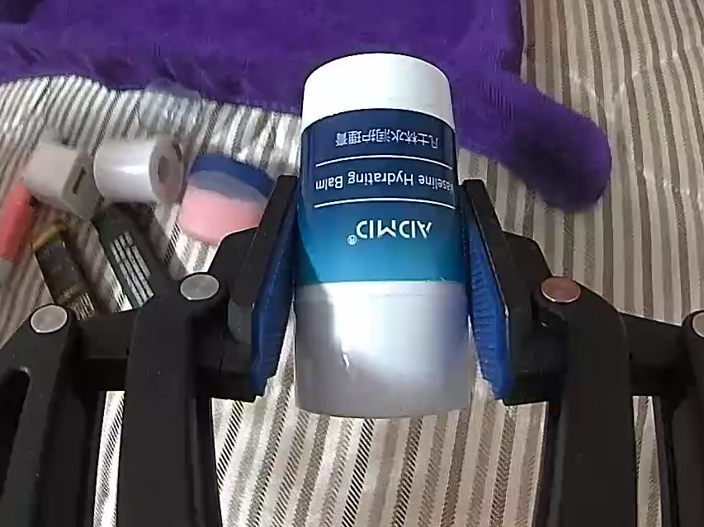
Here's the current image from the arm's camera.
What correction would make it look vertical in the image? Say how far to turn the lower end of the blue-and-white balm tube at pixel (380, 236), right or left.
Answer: turn it left by 2 deg
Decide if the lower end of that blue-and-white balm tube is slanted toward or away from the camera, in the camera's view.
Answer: toward the camera
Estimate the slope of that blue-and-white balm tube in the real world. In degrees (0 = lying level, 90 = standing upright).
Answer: 10 deg
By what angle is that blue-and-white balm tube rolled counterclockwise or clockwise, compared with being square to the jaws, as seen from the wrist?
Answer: counterclockwise by 3 deg
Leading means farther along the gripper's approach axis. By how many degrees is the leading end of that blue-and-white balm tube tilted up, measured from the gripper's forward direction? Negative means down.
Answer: 46
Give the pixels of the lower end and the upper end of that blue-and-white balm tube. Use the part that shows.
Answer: (388, 417) and (373, 53)
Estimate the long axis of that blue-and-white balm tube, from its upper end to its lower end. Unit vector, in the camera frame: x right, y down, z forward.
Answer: [0.02, 0.99, -0.11]
